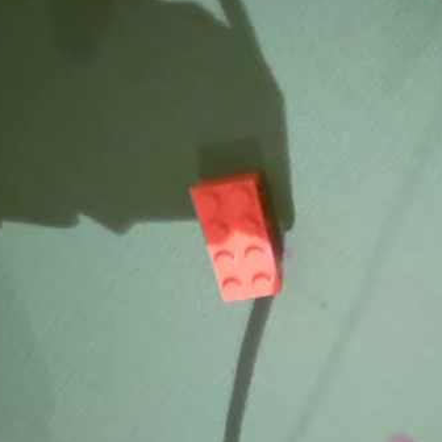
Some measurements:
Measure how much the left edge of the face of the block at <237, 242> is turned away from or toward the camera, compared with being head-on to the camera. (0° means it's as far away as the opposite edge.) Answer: Away by 8°
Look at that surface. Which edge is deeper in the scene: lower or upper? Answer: Lower
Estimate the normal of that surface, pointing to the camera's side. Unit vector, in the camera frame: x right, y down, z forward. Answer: [-0.16, 0.26, -0.95]
